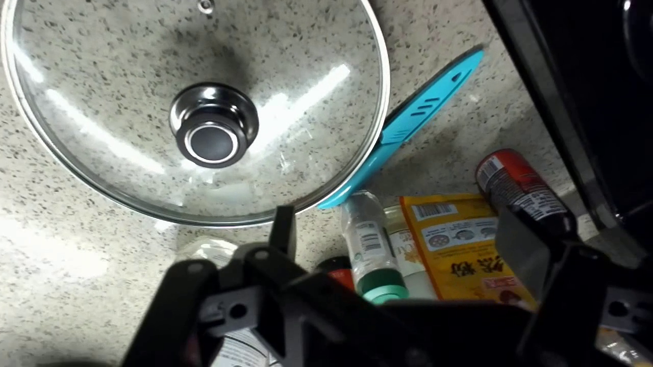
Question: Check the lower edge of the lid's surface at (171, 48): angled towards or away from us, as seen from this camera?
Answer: Away

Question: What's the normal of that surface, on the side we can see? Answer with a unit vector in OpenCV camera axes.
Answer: x=0.14, y=0.66, z=-0.74

